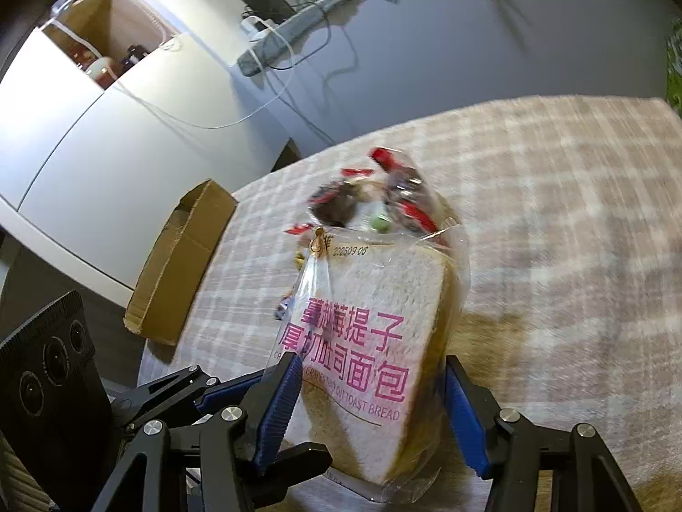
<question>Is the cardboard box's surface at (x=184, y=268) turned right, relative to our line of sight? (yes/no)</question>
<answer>Yes</answer>
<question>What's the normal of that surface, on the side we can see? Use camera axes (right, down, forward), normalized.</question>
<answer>x=0.83, y=-0.02, z=-0.56</answer>
